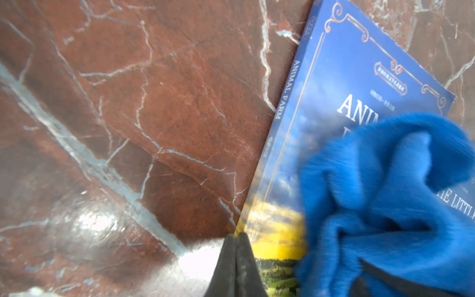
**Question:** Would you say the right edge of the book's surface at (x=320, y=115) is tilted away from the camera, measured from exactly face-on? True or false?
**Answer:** True.

